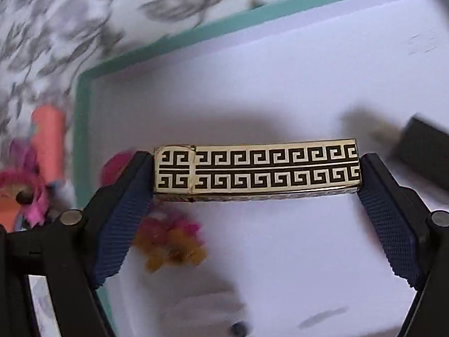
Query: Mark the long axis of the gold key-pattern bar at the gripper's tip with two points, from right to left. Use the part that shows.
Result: (361, 163) and (152, 174)
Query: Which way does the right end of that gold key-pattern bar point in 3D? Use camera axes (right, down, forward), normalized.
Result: [0.99, -0.04, -0.10]
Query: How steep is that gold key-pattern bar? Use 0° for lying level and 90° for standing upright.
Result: 14°
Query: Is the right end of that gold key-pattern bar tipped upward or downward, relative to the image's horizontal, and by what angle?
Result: up by 3°
